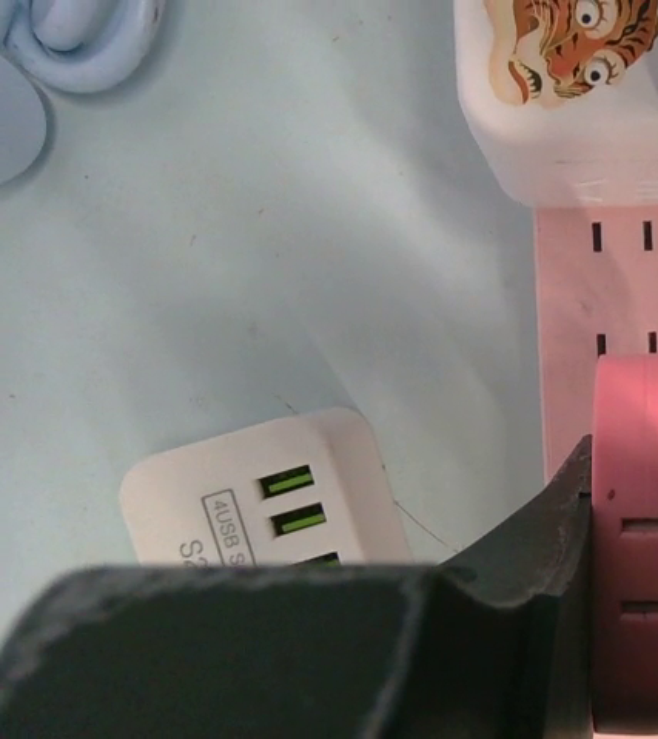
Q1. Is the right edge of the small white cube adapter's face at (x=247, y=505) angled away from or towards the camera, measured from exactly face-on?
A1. towards

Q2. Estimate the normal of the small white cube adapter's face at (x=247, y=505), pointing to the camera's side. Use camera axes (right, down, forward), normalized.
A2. (-0.33, 0.01, -0.94)

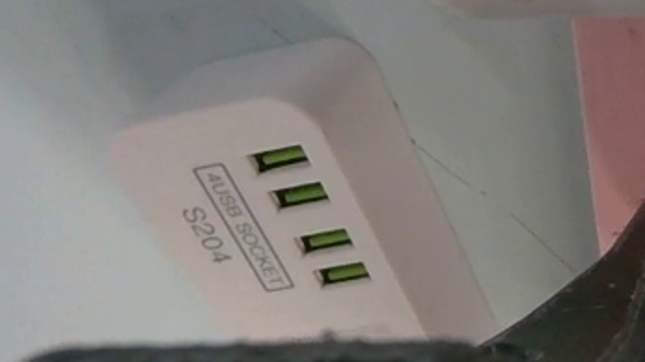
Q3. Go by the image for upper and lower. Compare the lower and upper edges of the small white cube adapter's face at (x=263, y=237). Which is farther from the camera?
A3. lower

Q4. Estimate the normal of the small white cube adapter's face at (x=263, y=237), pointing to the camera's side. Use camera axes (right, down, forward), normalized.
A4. (-0.38, 0.53, -0.76)

